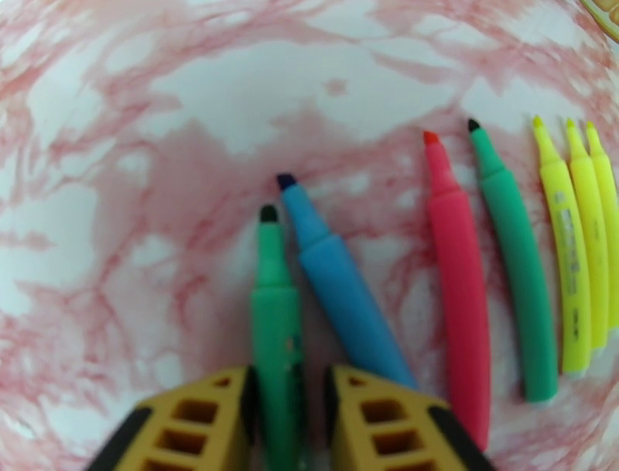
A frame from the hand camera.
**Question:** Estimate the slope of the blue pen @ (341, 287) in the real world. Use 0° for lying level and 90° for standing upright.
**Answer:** 3°.

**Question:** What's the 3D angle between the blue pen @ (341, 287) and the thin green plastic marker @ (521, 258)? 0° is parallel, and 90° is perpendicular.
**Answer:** 14°.

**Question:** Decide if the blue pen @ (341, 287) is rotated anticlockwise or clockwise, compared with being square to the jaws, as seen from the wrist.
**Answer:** Anticlockwise.

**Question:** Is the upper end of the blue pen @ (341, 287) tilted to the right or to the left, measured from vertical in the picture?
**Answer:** To the left.

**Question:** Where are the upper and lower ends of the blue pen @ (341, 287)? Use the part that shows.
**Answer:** (280, 174) and (398, 398)

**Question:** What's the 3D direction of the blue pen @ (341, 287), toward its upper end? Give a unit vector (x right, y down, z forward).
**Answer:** x=-0.46, y=-0.86, z=0.21

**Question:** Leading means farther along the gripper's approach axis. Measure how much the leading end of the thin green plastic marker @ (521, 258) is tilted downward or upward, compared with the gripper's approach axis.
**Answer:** 47° upward.

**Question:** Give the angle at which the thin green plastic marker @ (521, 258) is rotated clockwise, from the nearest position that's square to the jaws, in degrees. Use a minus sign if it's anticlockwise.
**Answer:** -16

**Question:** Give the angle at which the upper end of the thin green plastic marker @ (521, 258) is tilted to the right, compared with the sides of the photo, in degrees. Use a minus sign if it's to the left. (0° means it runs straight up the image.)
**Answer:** -14

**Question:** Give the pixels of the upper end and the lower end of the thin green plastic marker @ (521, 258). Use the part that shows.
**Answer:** (470, 119) and (540, 402)

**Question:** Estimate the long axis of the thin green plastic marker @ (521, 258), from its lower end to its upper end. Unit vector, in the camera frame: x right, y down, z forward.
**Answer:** x=-0.23, y=-0.95, z=0.21

